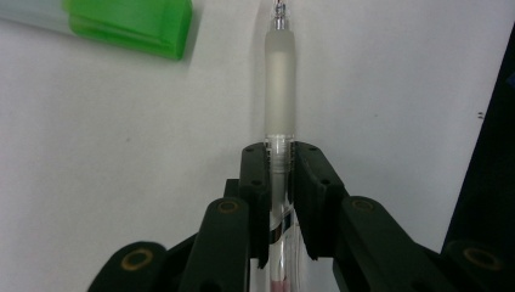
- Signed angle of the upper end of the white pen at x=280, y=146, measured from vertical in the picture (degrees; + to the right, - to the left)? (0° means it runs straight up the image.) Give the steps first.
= Ends: upper x=277, y=0; lower x=281, y=291
Result: -1
